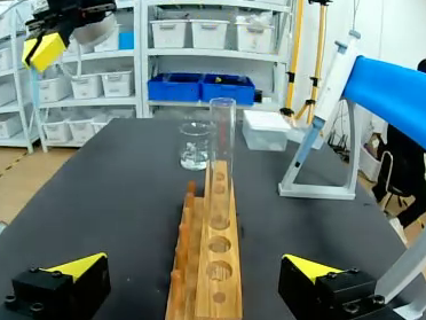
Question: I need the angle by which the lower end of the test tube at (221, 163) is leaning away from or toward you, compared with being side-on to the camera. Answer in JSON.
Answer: {"direction": "away", "degrees": 27}

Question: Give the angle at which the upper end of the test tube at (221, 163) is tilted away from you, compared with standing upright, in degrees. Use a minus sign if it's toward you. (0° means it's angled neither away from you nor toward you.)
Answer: 3

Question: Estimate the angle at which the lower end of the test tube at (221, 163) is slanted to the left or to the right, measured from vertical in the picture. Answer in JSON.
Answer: {"direction": "left", "degrees": 2}

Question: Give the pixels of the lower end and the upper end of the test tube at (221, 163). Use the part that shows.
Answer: (219, 229) and (223, 97)

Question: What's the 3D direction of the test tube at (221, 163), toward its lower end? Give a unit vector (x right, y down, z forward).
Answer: x=-0.01, y=0.91, z=0.41

